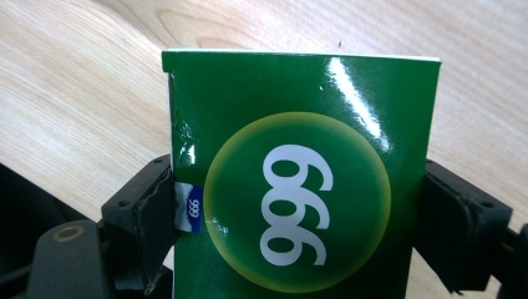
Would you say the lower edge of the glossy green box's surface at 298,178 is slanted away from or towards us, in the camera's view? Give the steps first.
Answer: Normal (right, down, forward): (-0.04, 0.16, -0.99)
Result: Away
